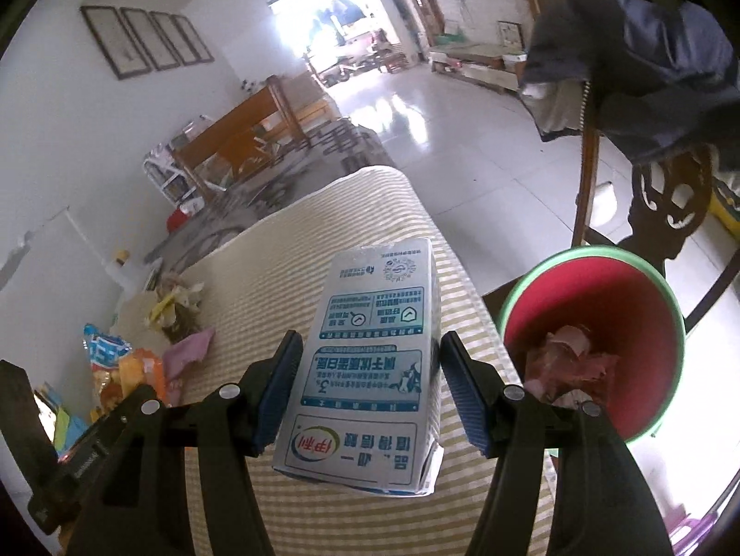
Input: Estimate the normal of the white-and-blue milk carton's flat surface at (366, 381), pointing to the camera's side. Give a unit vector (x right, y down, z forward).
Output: (-0.29, -0.56, -0.78)
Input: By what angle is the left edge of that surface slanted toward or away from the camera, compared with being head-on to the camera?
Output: away by 18 deg
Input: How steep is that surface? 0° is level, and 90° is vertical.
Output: 8 deg
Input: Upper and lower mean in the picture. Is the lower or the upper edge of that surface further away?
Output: upper
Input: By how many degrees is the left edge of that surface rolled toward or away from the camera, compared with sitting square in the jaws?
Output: away by 17 deg
